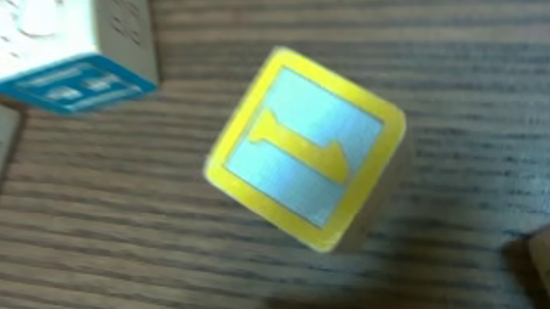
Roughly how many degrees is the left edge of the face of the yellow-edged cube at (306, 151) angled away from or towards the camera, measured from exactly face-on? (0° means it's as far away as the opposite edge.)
12° away from the camera
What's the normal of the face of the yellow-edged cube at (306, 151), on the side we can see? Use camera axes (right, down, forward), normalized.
x=-0.27, y=-0.15, z=-0.95
